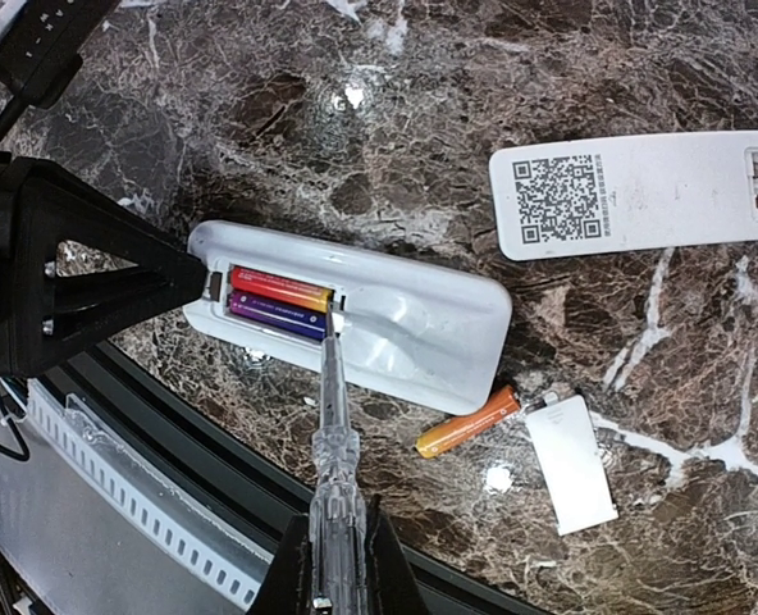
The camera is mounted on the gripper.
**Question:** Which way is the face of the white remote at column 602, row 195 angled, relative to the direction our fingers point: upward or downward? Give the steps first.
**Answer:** Normal (right, down, forward): [-0.29, 0.17, -0.94]
Fingers: [-0.08, -0.43, 0.90]
Result: Up

